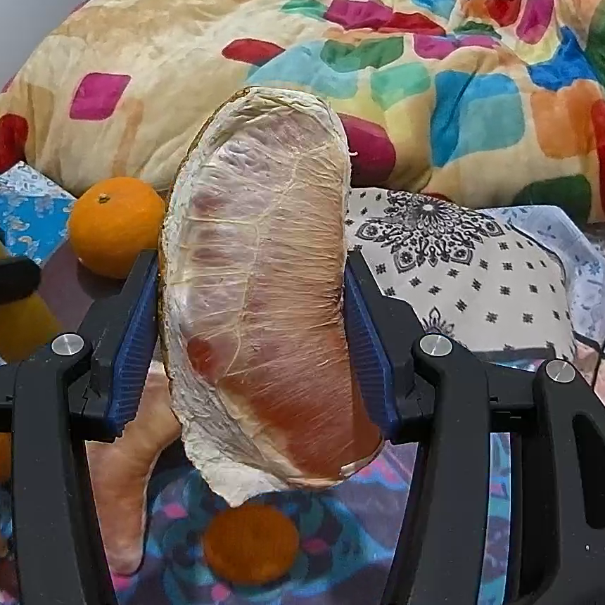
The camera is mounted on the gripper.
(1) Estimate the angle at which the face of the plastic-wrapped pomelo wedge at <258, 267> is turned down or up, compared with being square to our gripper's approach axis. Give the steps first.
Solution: Normal (right, down, forward): (0.16, -0.06, -0.99)
Fingers: (-0.12, -0.56, 0.82)
Result: 37 deg up.
